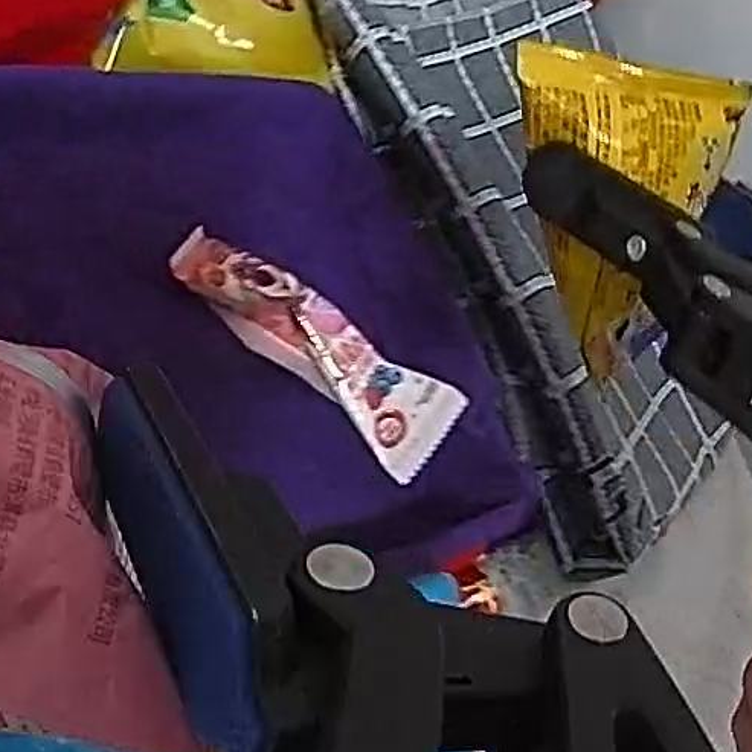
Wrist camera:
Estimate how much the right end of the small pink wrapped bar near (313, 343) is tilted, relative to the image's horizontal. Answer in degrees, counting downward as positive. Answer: 37
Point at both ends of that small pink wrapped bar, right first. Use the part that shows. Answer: (443, 444) and (179, 244)
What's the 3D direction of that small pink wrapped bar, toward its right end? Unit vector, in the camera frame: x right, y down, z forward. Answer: [0.80, 0.59, 0.10]
